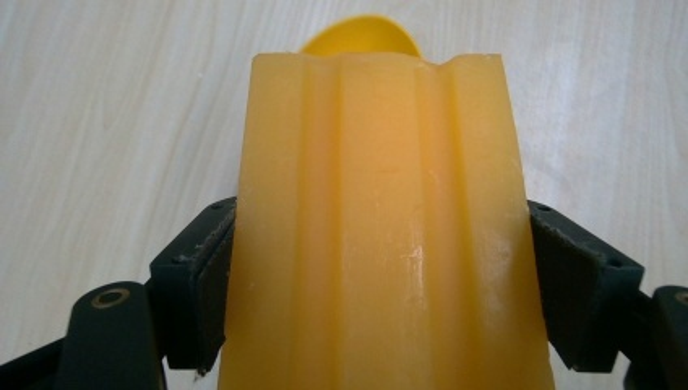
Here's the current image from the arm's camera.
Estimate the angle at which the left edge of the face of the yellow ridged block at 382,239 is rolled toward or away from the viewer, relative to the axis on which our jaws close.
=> 0°.
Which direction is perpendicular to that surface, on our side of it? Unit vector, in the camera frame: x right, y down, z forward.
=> x=0.00, y=-0.24, z=-0.97
